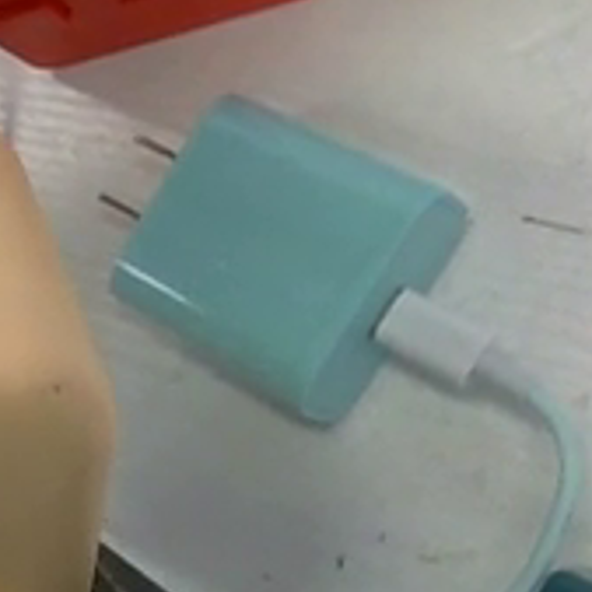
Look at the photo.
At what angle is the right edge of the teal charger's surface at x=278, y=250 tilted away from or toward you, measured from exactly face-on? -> 18° toward me
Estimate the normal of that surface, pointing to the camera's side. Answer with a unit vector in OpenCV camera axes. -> (-0.29, -0.16, -0.94)
